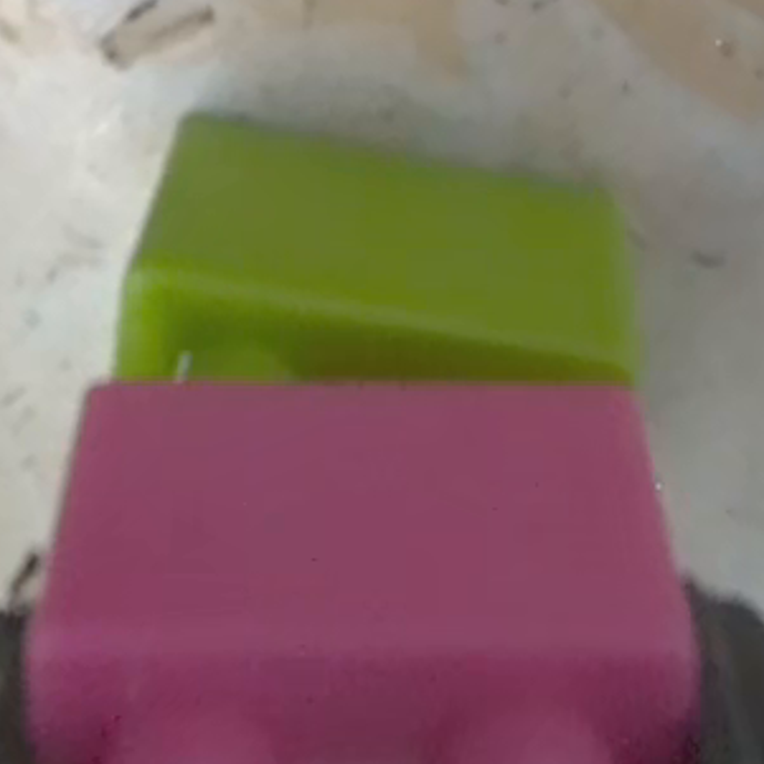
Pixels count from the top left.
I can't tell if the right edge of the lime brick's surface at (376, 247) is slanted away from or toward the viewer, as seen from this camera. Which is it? away
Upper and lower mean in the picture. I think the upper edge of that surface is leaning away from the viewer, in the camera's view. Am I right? yes
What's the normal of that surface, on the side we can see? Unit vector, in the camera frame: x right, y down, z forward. (0.19, -0.76, -0.62)
